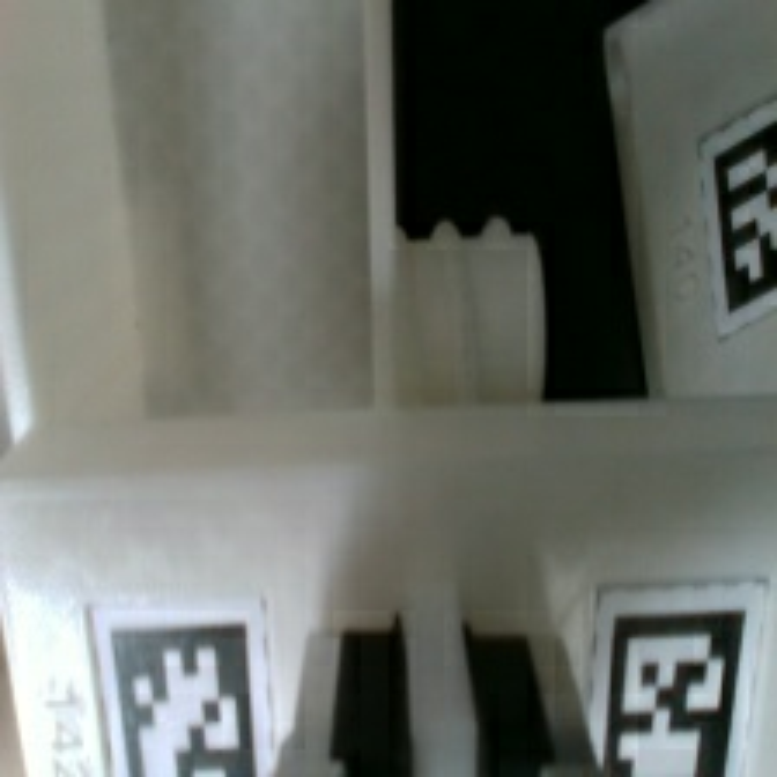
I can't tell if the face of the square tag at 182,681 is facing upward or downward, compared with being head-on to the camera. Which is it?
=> down
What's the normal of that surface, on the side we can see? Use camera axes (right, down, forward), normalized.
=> (0.03, 0.33, -0.94)
